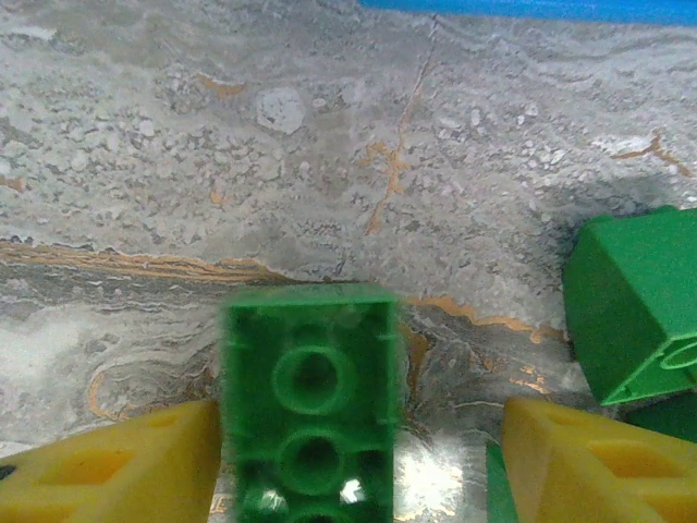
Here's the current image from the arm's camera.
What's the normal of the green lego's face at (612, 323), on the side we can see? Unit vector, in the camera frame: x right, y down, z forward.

x=-0.99, y=0.15, z=-0.08

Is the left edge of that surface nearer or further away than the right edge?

Further away.

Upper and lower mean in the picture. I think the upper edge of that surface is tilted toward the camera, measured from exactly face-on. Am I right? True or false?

True.

